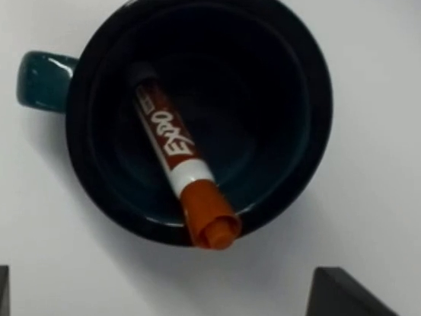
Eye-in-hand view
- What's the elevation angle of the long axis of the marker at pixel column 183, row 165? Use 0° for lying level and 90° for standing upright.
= 47°
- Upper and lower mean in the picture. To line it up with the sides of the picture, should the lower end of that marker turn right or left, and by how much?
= Turn it 26° left
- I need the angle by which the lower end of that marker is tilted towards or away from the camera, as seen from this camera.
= 45° towards
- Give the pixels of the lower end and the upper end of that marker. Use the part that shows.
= column 224, row 249 and column 142, row 82
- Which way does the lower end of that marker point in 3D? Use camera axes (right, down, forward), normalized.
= x=0.35, y=0.64, z=-0.68
